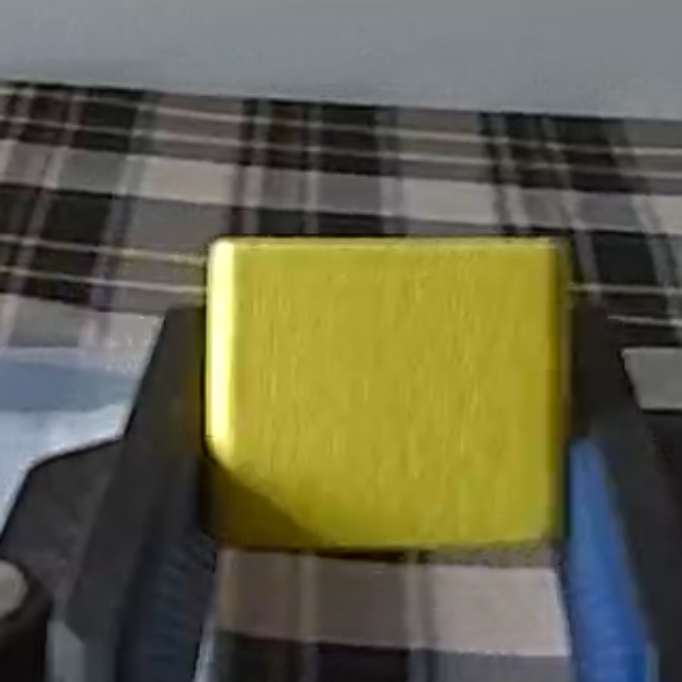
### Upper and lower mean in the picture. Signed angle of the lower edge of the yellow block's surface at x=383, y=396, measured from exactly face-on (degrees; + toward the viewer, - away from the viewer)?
-6

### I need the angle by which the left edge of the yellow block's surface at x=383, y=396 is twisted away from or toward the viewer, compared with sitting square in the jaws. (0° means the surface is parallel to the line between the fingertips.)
0 degrees

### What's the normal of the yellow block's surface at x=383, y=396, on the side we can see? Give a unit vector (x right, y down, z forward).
[-0.01, 0.06, -1.00]

